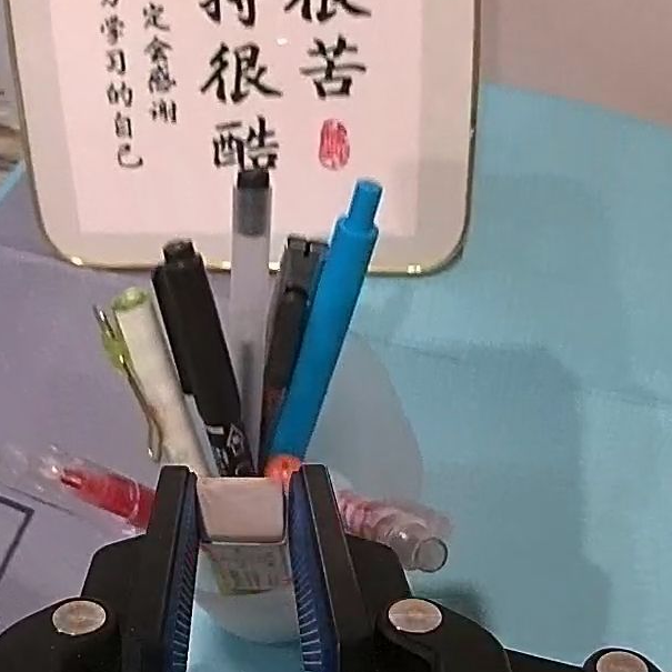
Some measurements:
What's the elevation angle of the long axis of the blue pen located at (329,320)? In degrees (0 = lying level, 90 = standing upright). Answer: 61°.
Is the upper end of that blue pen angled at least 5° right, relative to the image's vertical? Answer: Yes.
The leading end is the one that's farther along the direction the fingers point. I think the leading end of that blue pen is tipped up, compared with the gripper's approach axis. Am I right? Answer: No.
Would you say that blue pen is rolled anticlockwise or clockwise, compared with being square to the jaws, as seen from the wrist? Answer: Clockwise.
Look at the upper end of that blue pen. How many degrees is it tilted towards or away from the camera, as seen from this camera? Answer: Towards by 32°.
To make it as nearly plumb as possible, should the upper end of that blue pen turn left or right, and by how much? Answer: Turn it left by 17°.
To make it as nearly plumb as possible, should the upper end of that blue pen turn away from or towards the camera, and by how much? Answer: Turn it towards the camera by 25°.
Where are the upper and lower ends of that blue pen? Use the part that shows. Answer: (371,180) and (284,460)
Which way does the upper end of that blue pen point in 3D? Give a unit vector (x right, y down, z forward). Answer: (0.26, -0.81, -0.52)
